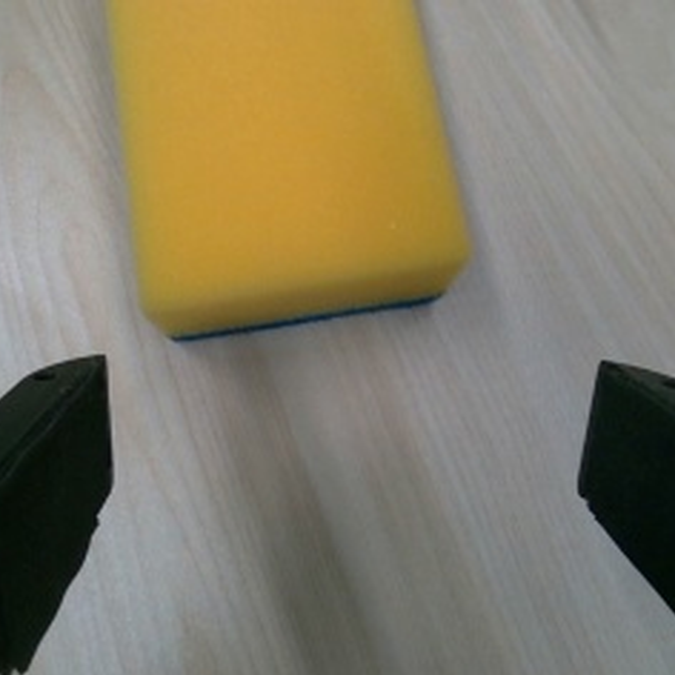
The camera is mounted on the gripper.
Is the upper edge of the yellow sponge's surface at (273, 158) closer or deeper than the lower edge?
deeper
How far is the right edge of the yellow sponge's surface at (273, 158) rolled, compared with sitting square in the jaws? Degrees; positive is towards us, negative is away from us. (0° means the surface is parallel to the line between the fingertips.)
2
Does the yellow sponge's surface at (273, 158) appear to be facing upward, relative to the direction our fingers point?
yes
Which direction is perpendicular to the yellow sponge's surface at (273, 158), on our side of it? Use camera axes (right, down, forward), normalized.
(0.05, -0.17, -0.98)
